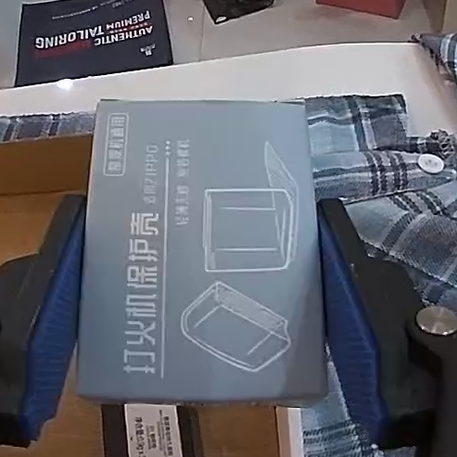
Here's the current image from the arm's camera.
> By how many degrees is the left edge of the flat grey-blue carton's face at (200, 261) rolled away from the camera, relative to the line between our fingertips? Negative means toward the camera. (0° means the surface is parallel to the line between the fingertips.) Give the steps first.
Normal (right, down, forward): [0.04, -0.29, -0.96]
Line between the fingertips: [1.00, -0.01, 0.06]
Result: 1
